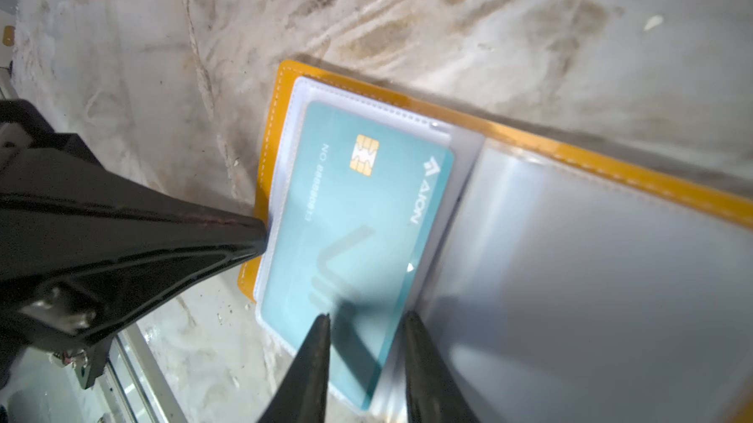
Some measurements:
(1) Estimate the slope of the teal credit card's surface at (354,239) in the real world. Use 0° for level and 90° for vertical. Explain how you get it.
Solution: Normal (right, down, forward): (-0.46, 0.17, -0.87)
Up: (-0.46, 0.17, -0.87)
Result: 0°
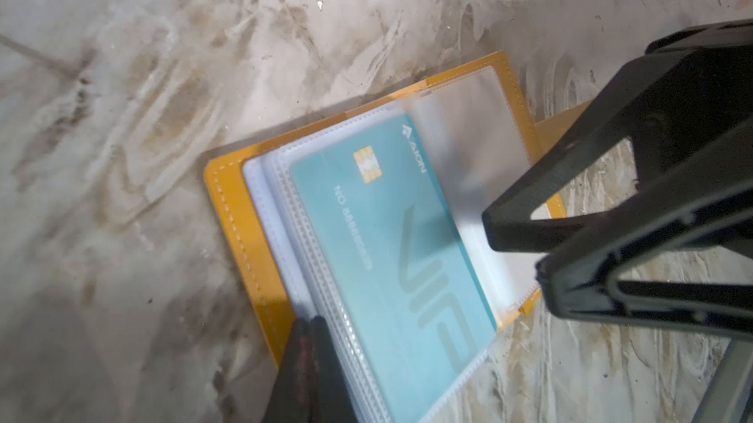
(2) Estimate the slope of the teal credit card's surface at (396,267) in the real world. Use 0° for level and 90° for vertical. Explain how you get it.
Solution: Normal (right, down, forward): (0.59, -0.06, -0.81)
Up: (0.58, -0.08, -0.81)
Result: 1°
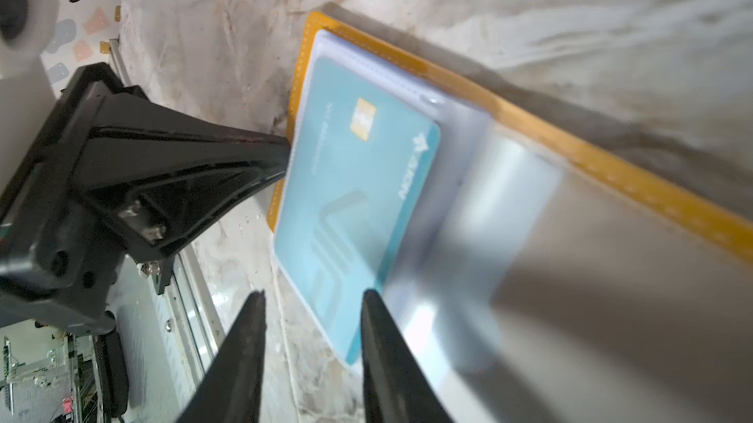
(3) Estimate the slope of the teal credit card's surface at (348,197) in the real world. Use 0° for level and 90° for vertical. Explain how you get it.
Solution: Normal (right, down, forward): (-0.68, 0.19, -0.70)
Up: (-0.67, 0.20, -0.71)
Result: 1°
